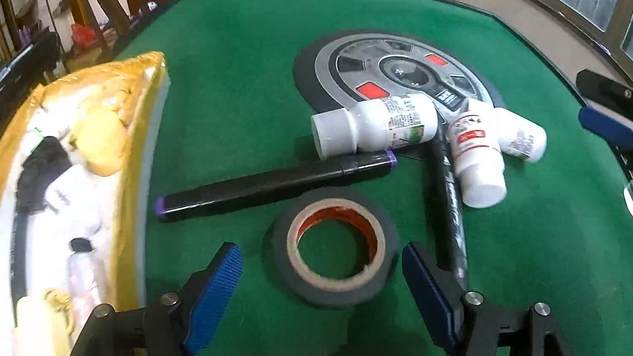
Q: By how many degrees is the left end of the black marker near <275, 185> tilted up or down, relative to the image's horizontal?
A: down by 13 degrees
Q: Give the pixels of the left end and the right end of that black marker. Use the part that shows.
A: <155, 213> and <396, 157>
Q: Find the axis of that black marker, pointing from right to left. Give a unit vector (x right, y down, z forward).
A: (-0.96, 0.22, -0.16)
